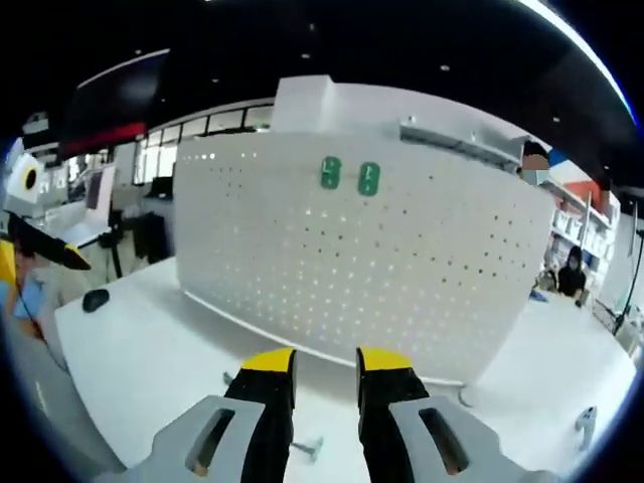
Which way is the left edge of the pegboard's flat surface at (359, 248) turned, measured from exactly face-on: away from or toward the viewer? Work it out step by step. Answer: Normal (right, down, forward): [-0.33, 0.23, -0.92]
Result: Away from the viewer.
